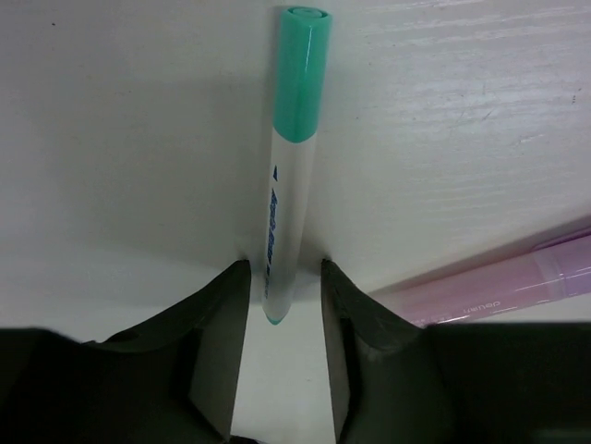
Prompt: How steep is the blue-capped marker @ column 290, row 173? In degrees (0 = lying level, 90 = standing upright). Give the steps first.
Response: Ends: upper column 306, row 7; lower column 275, row 324
Axis, lower to upper (right, down, forward): (0.09, -0.76, -0.65)
Up: (-0.02, 0.67, -0.74)
Result: 2°

